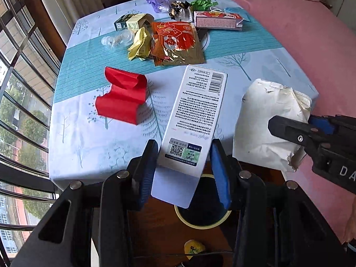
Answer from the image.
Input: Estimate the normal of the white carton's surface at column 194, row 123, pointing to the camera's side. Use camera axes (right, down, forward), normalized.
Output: (-0.13, -0.11, -0.99)
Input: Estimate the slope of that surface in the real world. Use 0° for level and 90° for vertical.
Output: 14 deg.
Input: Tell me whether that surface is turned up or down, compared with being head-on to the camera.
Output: Up.
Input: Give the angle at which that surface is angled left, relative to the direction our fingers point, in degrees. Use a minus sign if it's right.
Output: 9
